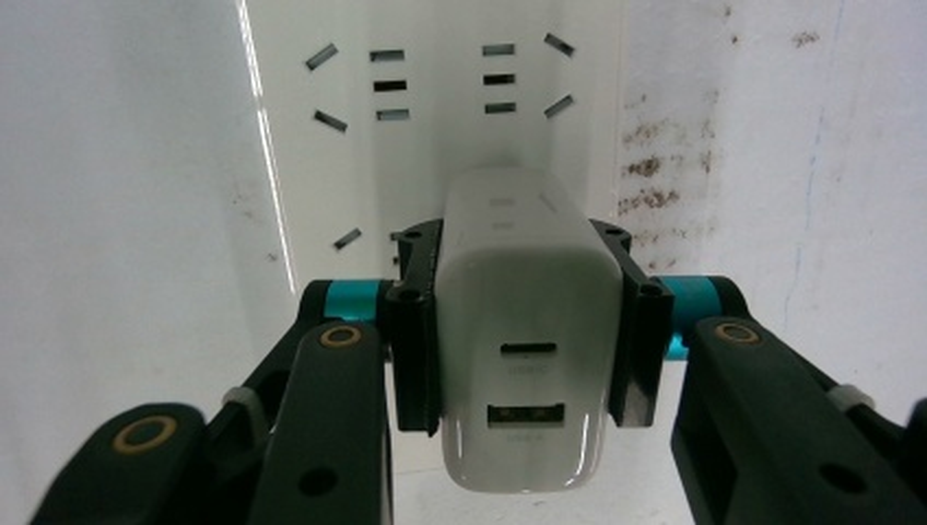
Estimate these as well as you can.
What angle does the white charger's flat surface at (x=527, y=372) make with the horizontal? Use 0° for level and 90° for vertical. 6 degrees
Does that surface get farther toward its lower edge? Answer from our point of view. yep
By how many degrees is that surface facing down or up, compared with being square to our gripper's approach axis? down by 3 degrees
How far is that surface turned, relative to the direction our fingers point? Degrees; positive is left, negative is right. -1
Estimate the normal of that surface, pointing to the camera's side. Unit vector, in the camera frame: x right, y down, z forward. (0.03, 0.36, -0.93)
